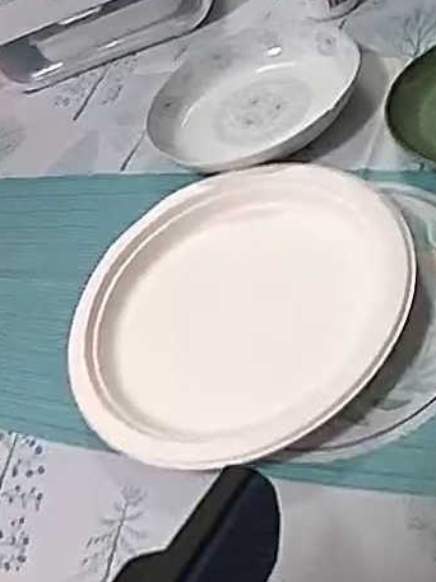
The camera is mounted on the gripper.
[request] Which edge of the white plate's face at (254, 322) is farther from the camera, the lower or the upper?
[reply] Upper.
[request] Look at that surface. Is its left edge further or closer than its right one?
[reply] Further.
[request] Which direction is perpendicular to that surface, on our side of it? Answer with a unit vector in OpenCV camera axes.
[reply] [-0.38, -0.61, -0.69]
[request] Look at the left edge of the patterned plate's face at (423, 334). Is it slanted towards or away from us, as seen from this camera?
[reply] Away.
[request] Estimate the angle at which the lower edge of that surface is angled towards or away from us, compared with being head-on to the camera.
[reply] 36° towards.
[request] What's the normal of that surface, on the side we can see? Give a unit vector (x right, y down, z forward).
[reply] [-0.38, -0.62, -0.68]
